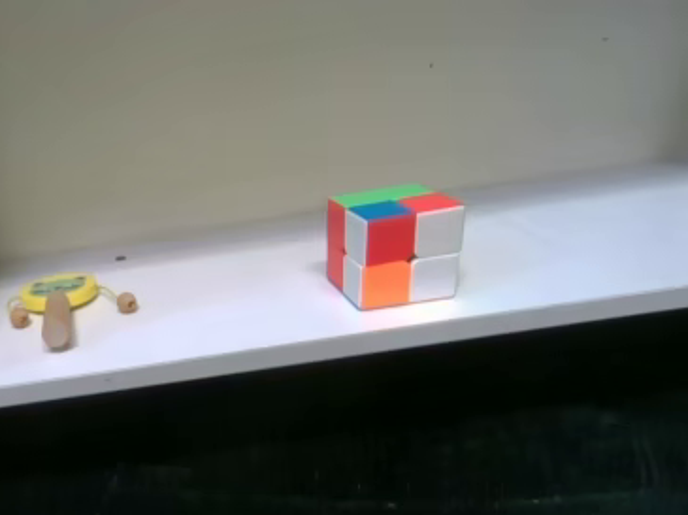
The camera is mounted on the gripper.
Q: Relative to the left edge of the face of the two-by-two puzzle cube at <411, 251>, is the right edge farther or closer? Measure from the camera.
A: farther
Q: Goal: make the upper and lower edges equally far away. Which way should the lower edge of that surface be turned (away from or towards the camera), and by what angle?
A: turn it 23 deg towards the camera
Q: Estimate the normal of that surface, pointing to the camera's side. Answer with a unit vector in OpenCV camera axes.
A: (0.41, 0.35, -0.84)
